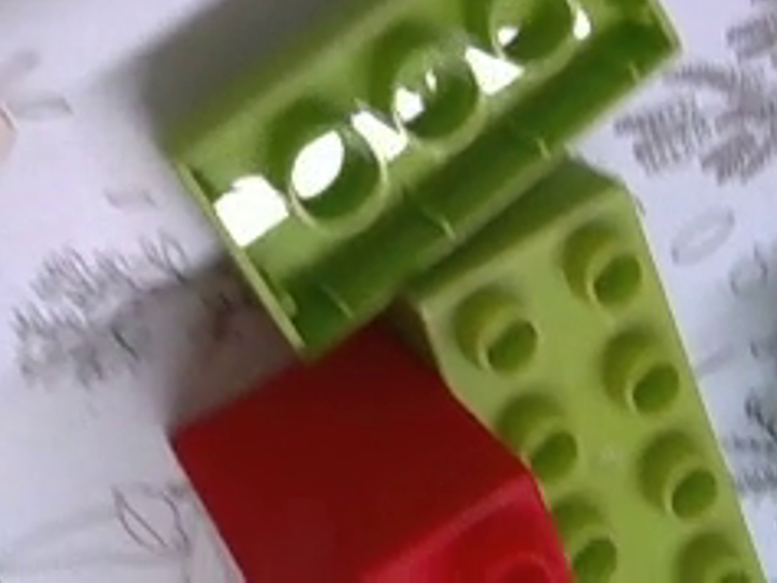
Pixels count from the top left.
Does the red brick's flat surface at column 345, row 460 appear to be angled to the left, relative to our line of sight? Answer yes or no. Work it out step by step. Normal (right, down, forward): [-0.30, -0.76, -0.58]
Result: yes
